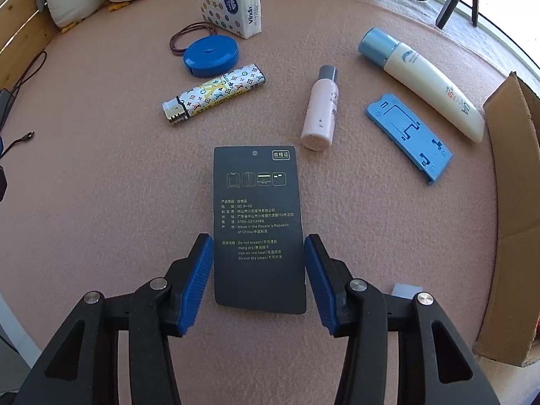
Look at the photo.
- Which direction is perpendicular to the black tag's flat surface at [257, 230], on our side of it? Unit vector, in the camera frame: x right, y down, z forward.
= x=0.02, y=-0.22, z=-0.98
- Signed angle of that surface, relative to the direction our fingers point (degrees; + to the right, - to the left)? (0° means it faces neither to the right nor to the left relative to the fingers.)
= -3
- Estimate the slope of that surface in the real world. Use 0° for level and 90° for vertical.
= 3 degrees
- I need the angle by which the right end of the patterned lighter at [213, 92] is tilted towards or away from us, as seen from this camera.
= 5 degrees away
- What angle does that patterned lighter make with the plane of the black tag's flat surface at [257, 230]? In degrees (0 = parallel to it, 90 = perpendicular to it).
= 1 degree
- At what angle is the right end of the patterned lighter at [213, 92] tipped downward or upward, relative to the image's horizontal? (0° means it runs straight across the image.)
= 25 degrees up
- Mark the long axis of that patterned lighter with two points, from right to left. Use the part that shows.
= [262, 71] and [166, 116]
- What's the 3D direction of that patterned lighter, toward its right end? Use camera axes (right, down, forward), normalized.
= x=0.88, y=-0.47, z=0.09
